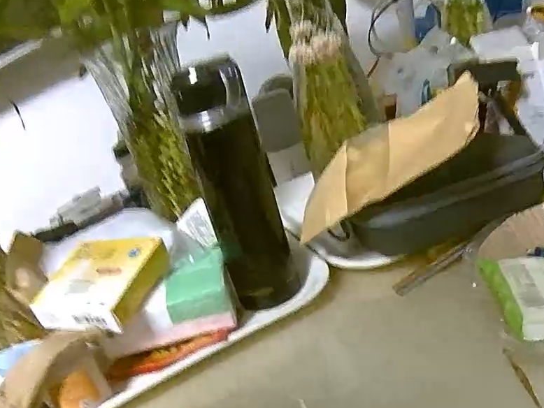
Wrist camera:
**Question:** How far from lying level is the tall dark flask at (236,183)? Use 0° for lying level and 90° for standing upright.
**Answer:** 86 degrees

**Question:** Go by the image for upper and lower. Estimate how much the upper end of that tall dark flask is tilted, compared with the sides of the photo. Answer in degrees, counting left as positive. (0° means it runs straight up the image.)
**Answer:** 15

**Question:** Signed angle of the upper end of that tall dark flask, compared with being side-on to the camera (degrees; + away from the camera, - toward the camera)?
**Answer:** -19

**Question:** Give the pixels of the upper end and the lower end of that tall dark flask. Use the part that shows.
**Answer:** (206,60) and (271,306)

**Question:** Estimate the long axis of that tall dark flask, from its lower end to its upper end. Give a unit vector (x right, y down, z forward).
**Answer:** x=-0.23, y=-0.91, z=-0.36

